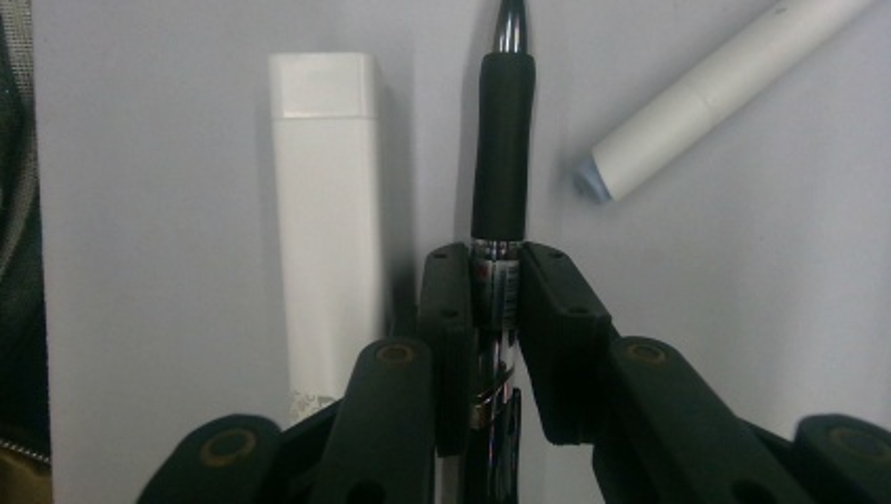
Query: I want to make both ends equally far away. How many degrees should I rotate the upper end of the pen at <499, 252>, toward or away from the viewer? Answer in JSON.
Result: {"turn": "away", "degrees": 6}
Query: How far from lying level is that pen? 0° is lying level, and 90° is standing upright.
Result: 4 degrees
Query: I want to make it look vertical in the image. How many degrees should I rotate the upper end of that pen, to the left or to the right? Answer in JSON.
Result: {"turn": "left", "degrees": 2}
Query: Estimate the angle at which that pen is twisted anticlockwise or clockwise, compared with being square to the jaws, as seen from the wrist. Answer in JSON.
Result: {"direction": "clockwise", "degrees": 1}
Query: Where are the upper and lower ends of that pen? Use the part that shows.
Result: <507, 0> and <490, 503>
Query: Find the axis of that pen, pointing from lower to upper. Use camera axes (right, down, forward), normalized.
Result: x=0.02, y=-1.00, z=-0.08
